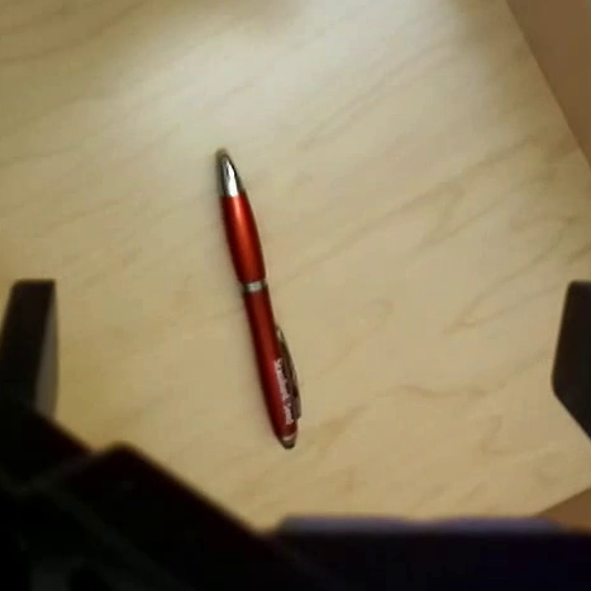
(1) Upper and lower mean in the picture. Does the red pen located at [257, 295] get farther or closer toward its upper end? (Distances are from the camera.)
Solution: closer
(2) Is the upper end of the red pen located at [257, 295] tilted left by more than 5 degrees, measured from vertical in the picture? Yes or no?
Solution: yes
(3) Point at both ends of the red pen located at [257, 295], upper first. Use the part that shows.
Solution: [221, 149] and [294, 447]
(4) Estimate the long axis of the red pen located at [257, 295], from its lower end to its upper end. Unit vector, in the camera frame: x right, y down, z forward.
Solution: (-0.19, -0.87, -0.45)
